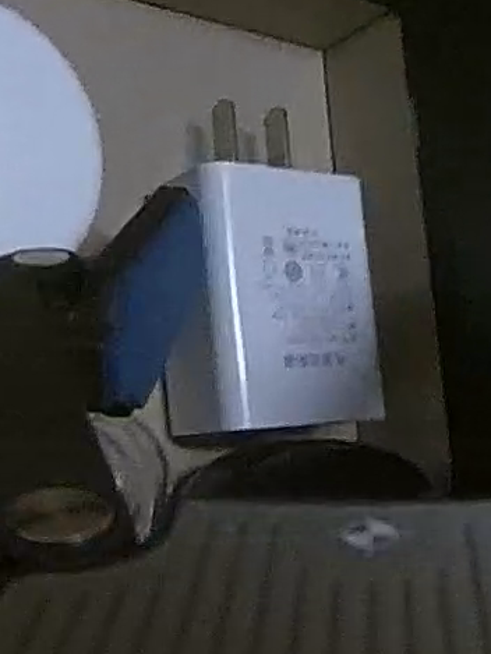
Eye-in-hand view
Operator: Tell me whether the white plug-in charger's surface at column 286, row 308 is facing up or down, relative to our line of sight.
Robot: up
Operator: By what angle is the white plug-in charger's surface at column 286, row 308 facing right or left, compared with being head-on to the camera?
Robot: right by 36°
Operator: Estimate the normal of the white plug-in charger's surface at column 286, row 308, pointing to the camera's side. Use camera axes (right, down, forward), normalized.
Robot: x=0.54, y=-0.14, z=-0.83
